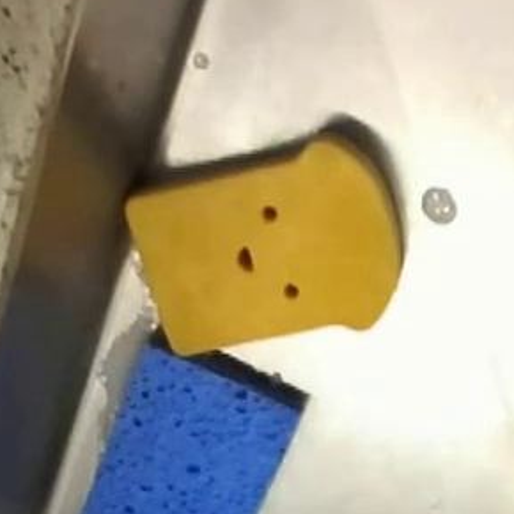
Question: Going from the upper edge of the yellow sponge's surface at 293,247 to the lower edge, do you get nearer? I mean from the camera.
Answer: no

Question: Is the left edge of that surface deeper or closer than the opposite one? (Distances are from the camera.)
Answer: deeper

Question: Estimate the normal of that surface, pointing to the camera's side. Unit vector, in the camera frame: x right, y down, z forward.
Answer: [-0.19, 0.27, -0.94]

